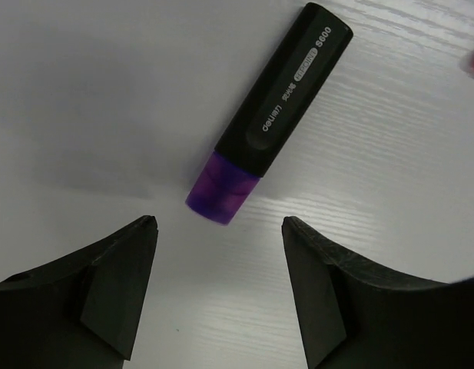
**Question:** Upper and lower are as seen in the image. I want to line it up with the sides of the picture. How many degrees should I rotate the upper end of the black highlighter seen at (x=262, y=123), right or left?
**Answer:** Turn it 33 degrees left.

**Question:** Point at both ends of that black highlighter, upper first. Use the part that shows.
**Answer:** (x=334, y=15) and (x=201, y=216)

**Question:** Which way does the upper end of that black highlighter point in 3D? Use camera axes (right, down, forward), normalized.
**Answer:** x=0.54, y=-0.80, z=-0.26

